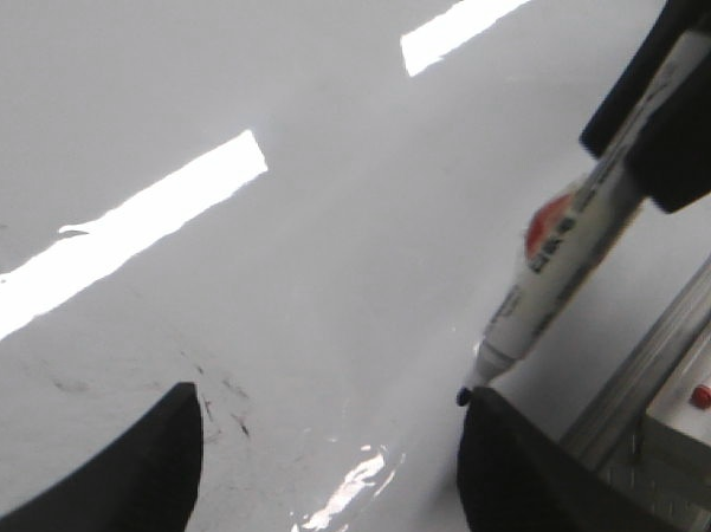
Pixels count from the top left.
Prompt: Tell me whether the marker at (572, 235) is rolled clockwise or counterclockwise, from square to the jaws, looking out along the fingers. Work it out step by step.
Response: Ends: upper (694, 30); lower (467, 410)
Axis, lower to upper (right, down, forward): (0.41, -0.86, -0.31)
Fingers: (-0.05, -0.36, 0.93)
Result: Clockwise.

